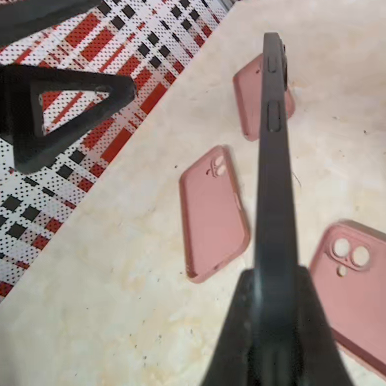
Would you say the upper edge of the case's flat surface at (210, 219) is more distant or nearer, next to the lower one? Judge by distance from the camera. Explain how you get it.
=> Normal (right, down, forward): x=-0.65, y=-0.49, z=-0.58
Result: more distant
